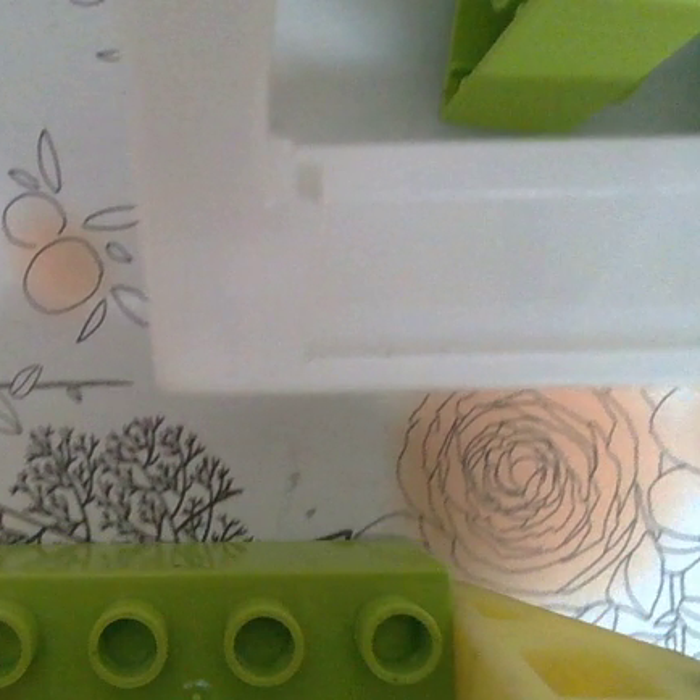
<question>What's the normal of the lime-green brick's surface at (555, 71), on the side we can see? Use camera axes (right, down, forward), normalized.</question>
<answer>[-0.16, 0.97, -0.15]</answer>
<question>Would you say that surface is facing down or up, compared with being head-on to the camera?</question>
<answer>down</answer>
